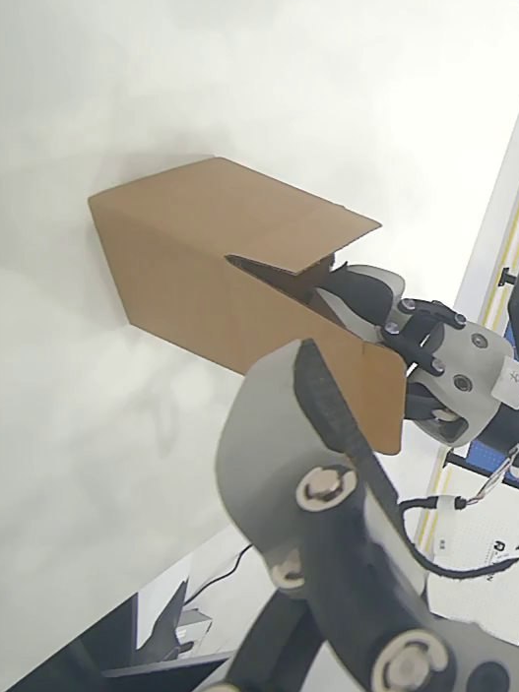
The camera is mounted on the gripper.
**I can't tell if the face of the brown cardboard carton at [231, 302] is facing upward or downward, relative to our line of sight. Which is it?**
Down.

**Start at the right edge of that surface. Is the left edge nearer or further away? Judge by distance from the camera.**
Further away.

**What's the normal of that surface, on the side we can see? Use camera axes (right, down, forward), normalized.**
x=-0.63, y=0.57, z=-0.53

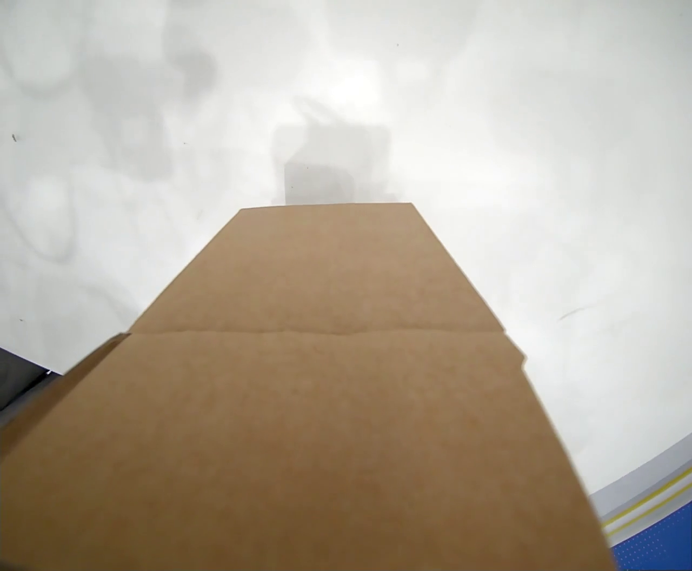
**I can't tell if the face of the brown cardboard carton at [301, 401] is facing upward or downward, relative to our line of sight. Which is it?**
Up.

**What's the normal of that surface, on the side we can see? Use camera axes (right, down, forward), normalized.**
x=0.01, y=-0.84, z=-0.55

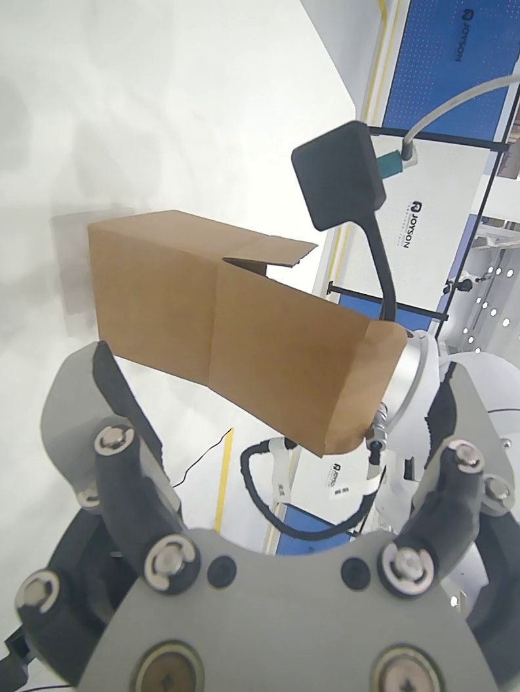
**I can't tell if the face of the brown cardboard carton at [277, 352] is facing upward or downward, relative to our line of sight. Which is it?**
Down.

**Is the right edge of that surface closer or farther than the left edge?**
Closer.

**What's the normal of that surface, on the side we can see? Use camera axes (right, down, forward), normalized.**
x=-0.57, y=0.31, z=-0.76

